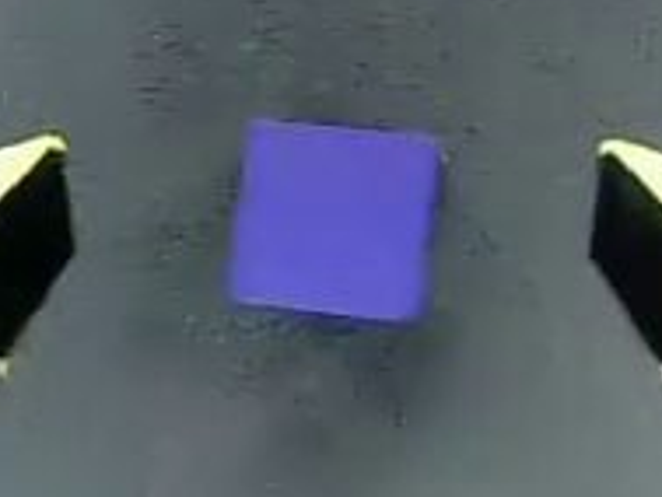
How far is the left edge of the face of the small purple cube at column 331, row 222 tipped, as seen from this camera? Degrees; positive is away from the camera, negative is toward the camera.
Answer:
5
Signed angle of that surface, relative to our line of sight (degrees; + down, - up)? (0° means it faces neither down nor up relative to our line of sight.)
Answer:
2
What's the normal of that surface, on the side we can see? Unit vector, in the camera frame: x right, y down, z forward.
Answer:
[-0.10, 0.07, -0.99]
